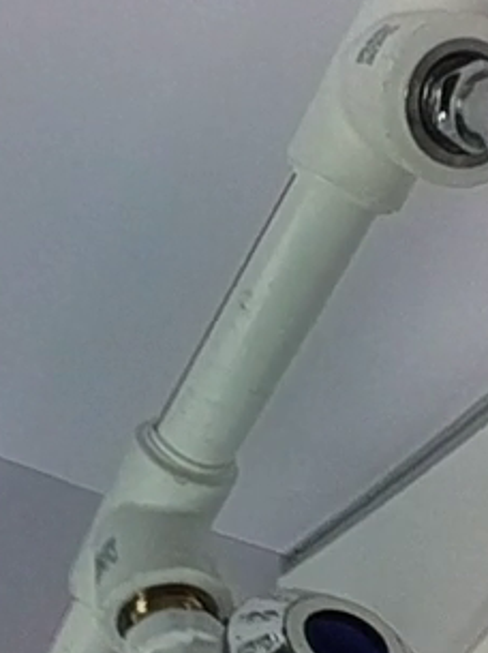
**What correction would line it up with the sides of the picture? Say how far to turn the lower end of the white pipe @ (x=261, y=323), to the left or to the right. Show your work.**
Ends: lower (x=186, y=458); upper (x=336, y=187)
Result: Turn it right by 29°

